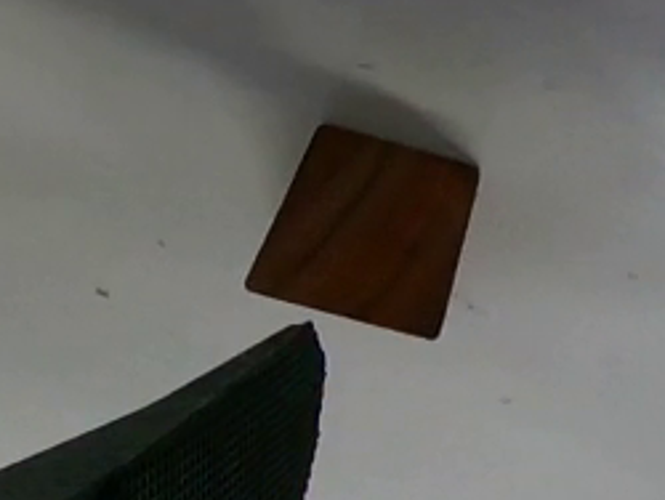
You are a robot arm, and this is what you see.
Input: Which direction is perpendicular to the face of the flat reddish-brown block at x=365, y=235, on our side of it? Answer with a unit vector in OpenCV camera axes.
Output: (0.12, -0.64, -0.76)
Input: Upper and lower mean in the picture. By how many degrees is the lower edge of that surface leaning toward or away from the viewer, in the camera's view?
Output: toward the viewer by 41°
